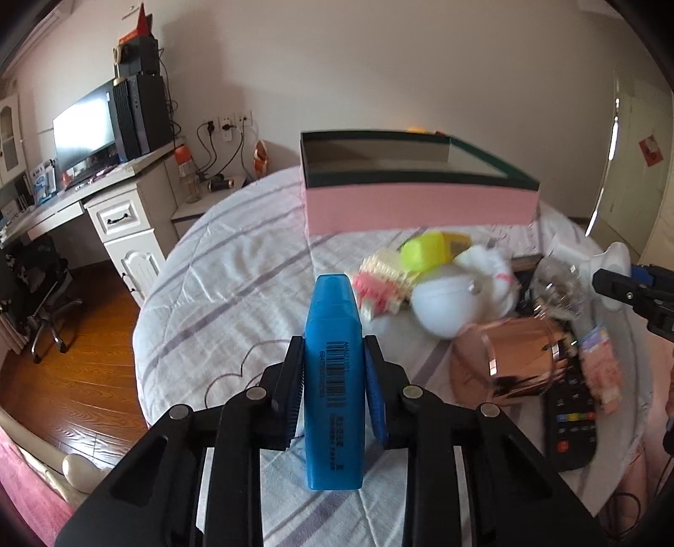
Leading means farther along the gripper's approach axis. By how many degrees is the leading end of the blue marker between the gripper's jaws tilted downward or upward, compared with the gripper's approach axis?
Up by 44 deg
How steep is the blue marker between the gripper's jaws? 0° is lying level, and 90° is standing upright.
19 deg
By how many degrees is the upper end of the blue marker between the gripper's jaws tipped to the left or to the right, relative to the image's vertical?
Left by 1 deg
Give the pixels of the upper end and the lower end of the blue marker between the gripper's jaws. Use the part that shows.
(332, 274) and (335, 490)
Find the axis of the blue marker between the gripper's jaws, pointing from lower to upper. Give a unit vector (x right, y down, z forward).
(-0.03, -0.86, 0.51)
